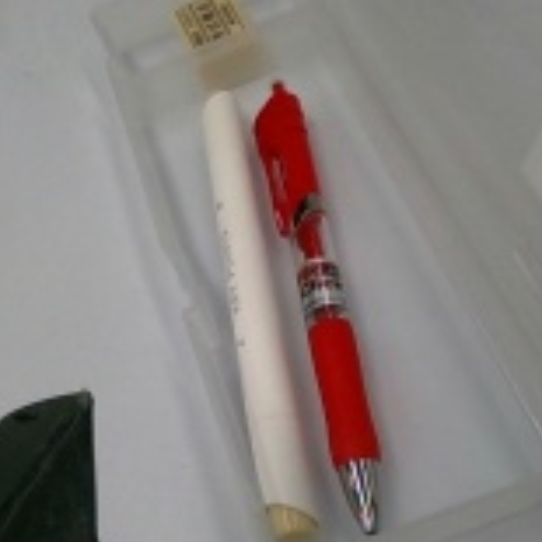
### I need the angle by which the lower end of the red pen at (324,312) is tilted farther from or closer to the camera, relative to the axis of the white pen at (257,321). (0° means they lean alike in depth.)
farther by 1 deg

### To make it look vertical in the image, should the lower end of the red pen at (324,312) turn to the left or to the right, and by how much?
turn it left by 13 deg

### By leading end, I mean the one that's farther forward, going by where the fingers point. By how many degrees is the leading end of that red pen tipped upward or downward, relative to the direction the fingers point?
up by 43 deg

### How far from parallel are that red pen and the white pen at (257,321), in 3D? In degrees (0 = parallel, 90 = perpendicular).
1 deg

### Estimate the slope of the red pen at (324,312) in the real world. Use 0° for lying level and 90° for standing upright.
1 deg

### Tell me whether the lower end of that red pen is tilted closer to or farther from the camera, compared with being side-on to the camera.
closer

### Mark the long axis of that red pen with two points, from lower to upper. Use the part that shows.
(373,532) and (273,83)

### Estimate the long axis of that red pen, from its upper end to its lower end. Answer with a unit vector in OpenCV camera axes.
[0.15, 0.78, -0.60]

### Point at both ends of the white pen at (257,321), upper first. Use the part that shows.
(217,92) and (296,540)

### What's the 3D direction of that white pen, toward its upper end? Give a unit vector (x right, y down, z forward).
[-0.15, -0.78, 0.61]

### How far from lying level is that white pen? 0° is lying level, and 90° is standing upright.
0 deg

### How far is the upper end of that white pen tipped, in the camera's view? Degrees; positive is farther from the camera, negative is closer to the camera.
38

